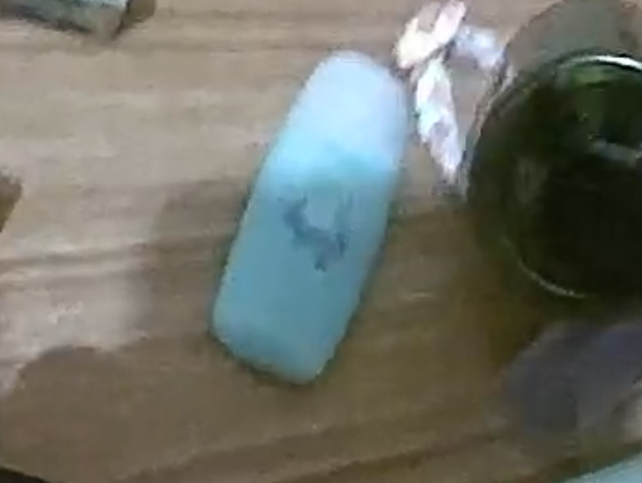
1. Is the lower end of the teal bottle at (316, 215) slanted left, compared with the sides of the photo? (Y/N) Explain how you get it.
Ends: lower (257, 372); upper (368, 56)
Result: Y
